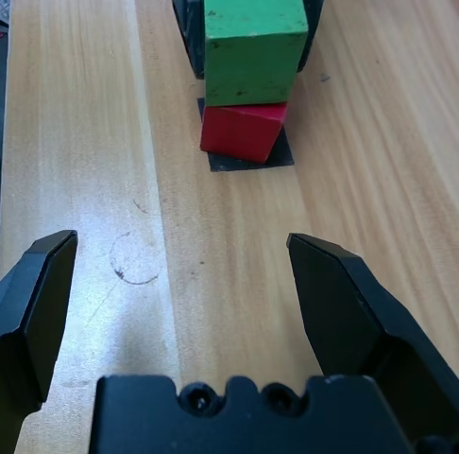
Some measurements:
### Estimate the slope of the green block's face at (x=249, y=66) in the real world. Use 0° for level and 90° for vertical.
85°

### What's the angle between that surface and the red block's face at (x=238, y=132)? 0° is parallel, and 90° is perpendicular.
12°

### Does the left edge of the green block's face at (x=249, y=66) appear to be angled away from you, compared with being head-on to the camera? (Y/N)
N

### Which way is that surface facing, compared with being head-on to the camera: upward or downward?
downward

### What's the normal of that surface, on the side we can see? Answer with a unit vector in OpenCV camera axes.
[0.08, 0.89, -0.44]

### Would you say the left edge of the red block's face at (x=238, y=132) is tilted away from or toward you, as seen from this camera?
away from me

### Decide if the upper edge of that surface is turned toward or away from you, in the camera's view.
toward me

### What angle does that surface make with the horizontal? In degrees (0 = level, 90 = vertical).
85°

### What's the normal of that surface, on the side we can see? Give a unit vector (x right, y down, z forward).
[-0.13, 0.87, -0.47]

